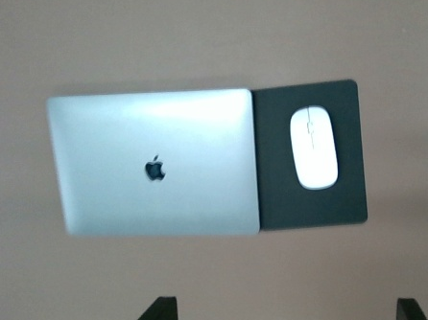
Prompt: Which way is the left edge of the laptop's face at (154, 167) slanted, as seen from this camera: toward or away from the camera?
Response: away

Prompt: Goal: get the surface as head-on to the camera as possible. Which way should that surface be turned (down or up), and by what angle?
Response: turn it up by 11 deg

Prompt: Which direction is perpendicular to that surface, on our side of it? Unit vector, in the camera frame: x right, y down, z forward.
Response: (-0.31, 0.15, -0.94)

